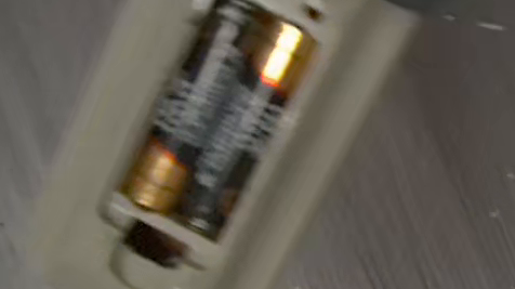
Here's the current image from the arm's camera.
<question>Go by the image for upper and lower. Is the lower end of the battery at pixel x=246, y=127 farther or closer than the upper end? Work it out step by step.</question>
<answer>Ends: lower x=194, y=228; upper x=298, y=28
Axis, upper to lower (right, down, forward): [-0.46, 0.85, 0.25]
Result: Farther</answer>
